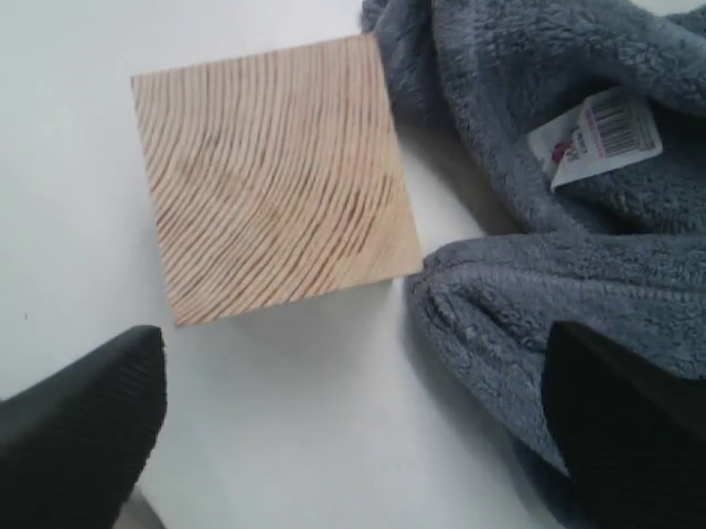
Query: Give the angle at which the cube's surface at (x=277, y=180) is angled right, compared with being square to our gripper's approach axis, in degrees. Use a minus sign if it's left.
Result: 2
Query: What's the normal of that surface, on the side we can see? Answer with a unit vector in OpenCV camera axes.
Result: [0.04, -0.07, -1.00]
